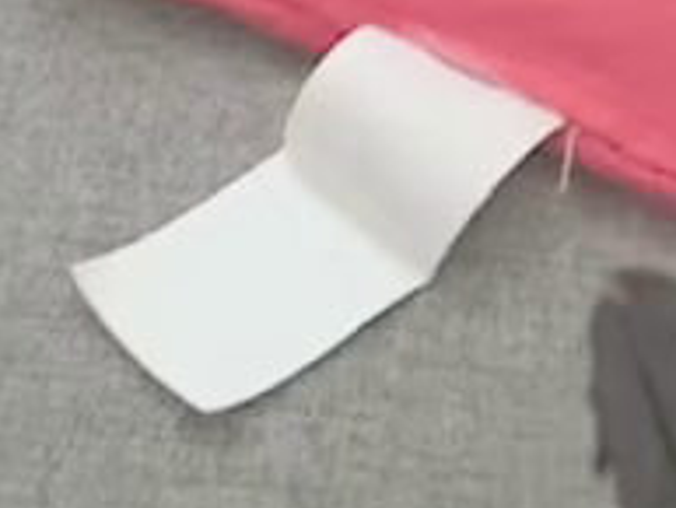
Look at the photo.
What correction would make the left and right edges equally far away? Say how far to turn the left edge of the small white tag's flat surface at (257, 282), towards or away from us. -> Turn it 7 degrees away from us.
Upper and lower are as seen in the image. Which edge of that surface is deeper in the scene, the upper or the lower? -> Upper.
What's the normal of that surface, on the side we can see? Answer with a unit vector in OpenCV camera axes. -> (0.13, -0.65, -0.75)
